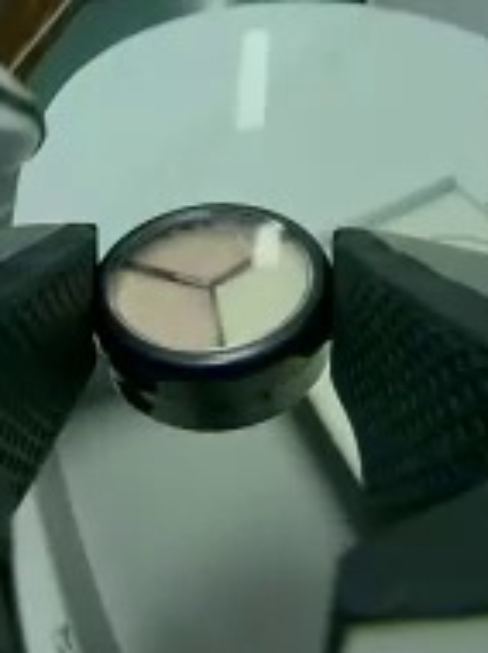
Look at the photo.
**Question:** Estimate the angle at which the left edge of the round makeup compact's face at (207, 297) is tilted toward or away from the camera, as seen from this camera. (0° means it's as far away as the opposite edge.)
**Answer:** toward by 4°

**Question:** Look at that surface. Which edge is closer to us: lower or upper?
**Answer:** lower

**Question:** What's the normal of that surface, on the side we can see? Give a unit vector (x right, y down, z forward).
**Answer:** [0.11, -0.42, -0.90]

